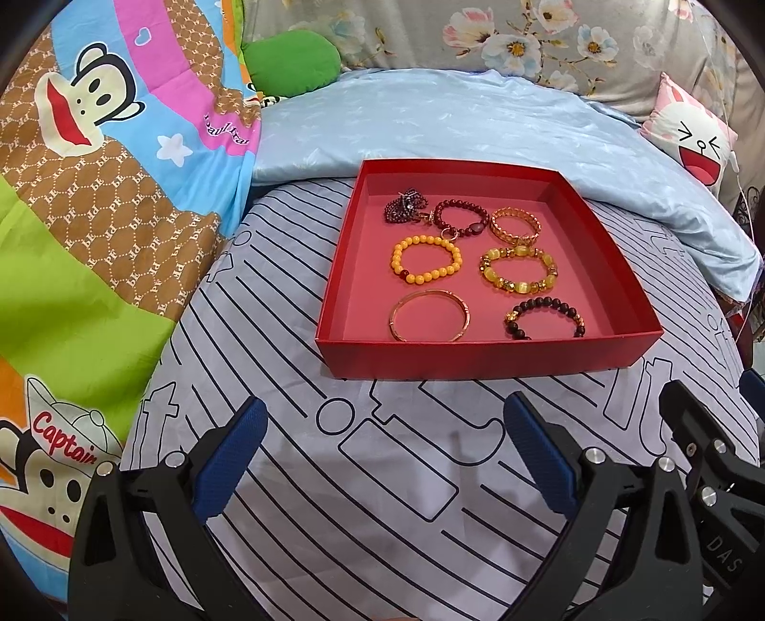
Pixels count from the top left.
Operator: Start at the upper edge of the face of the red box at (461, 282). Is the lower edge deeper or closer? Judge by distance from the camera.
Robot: Closer
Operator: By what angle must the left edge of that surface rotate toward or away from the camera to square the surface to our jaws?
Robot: Turn it 5 deg toward the camera
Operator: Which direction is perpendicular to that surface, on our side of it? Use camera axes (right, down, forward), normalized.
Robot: x=-0.07, y=-0.60, z=-0.79
